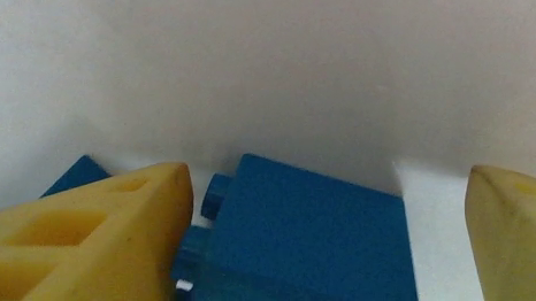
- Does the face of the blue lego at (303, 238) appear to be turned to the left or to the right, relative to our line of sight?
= to the right
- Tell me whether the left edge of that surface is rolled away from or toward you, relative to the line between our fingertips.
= toward me
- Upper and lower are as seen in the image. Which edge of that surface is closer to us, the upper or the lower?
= the lower edge
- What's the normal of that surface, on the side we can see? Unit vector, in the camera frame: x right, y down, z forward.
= [0.26, -0.82, -0.52]
